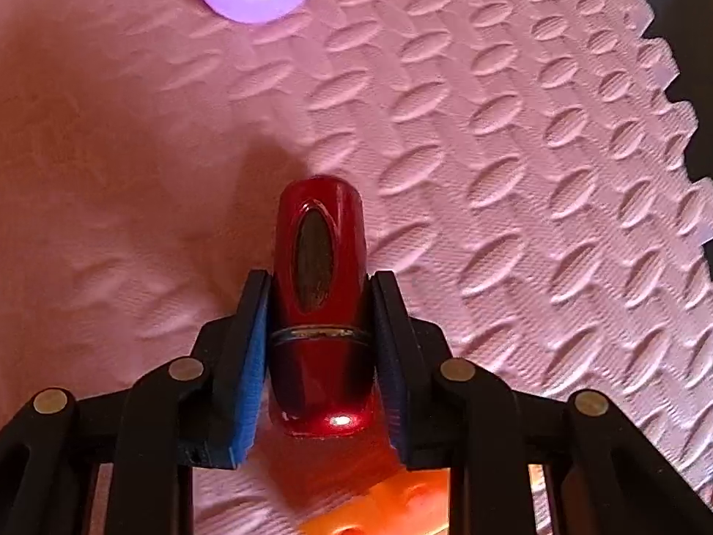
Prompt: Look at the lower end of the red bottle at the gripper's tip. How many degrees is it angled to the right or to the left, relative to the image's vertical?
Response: 1 degree right

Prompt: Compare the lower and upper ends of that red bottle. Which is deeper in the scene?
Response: Upper

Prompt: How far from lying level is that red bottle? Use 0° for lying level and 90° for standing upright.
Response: 4 degrees

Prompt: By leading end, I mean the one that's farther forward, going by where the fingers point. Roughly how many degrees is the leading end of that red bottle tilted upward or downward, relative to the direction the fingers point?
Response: 40 degrees up

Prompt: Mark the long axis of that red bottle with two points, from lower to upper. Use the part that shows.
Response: 323,436 and 318,176

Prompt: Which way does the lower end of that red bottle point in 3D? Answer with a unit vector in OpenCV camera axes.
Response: x=0.05, y=0.93, z=-0.37

